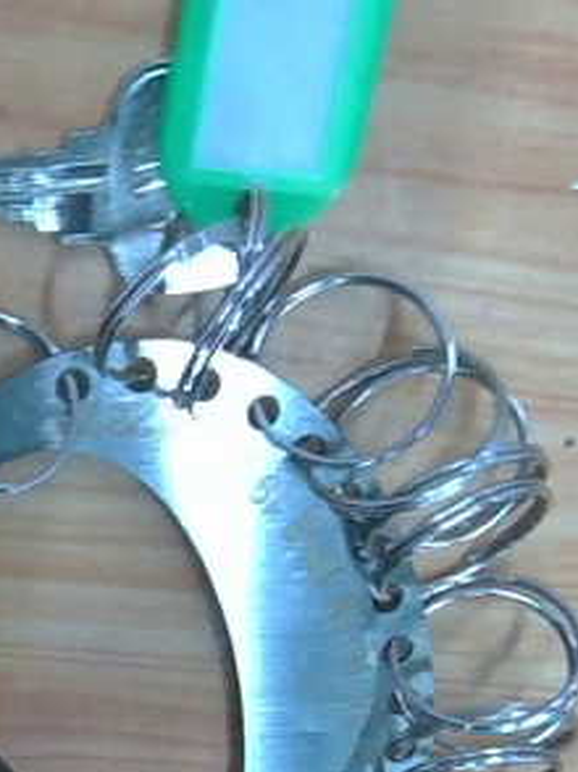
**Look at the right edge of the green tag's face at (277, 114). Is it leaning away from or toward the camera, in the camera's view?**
away

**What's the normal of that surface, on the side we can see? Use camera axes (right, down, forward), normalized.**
x=0.28, y=0.18, z=-0.94

